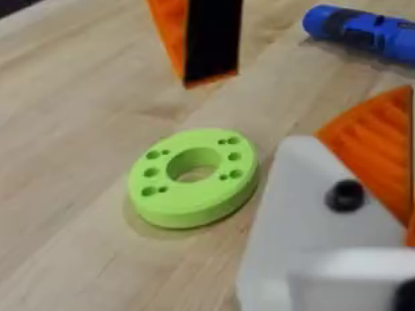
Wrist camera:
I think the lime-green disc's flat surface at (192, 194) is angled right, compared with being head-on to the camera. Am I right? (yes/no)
no
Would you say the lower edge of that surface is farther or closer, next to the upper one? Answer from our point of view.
closer
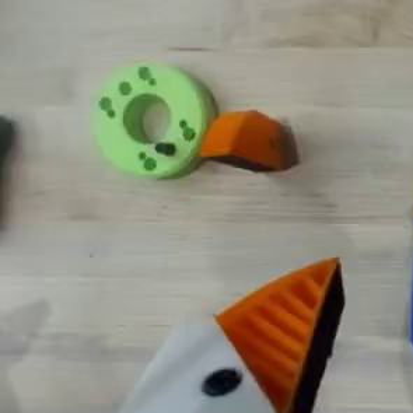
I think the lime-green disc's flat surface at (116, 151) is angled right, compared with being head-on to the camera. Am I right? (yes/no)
no
